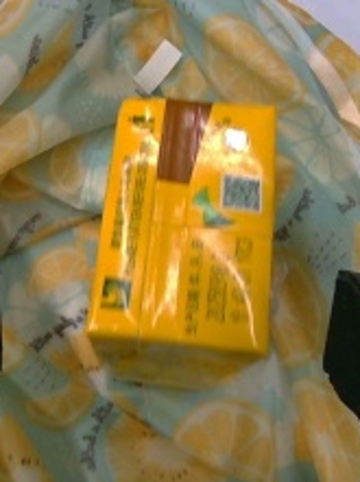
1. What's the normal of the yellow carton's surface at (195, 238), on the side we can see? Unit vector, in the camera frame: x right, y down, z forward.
[0.11, -0.27, -0.96]
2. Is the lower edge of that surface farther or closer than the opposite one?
closer
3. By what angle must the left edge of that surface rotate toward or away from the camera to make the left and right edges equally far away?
turn it away from the camera by 8°
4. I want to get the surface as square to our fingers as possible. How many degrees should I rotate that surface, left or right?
turn it right by 2°
